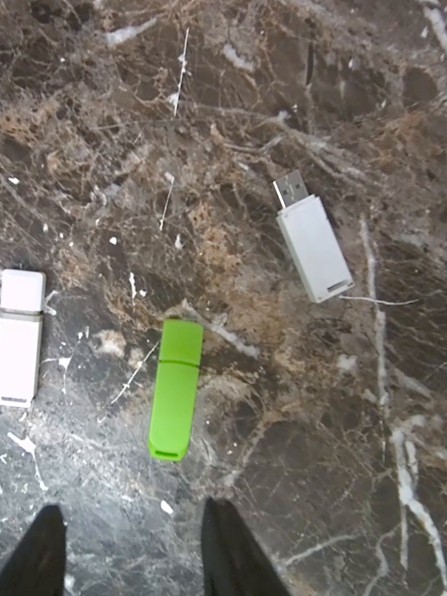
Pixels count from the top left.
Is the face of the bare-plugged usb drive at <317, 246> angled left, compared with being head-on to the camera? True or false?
false
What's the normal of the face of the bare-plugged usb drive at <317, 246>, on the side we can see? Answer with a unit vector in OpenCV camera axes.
(0.16, 0.04, -0.99)
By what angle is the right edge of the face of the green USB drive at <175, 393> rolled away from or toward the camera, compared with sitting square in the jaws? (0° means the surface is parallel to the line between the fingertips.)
1 degree toward
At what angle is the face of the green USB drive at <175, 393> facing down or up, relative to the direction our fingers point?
24 degrees up
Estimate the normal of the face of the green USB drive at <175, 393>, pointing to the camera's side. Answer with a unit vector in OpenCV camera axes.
(0.19, 0.05, -0.98)
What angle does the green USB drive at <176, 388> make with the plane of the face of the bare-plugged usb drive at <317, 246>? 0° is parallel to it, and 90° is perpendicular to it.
0 degrees
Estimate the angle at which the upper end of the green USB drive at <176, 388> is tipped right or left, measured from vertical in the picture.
6 degrees right
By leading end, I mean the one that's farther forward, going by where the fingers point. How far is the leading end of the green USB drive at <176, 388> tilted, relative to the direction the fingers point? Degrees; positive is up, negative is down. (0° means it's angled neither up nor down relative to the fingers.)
66
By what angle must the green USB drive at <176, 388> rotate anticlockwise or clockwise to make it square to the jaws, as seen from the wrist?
turn it 7 degrees anticlockwise
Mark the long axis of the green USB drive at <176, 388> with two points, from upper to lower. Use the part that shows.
<184, 320> and <168, 460>
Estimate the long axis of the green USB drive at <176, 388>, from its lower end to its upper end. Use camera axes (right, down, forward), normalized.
(0.12, -0.99, -0.03)
